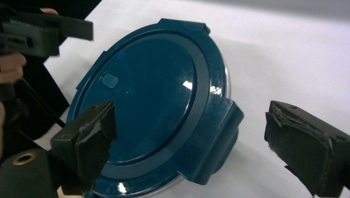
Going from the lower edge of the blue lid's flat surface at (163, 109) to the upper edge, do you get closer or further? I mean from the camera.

Further

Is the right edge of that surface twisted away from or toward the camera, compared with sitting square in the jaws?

Toward the camera

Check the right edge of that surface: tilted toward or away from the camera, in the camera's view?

Toward the camera

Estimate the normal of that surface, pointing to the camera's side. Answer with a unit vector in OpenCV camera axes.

(-0.43, -0.40, -0.81)

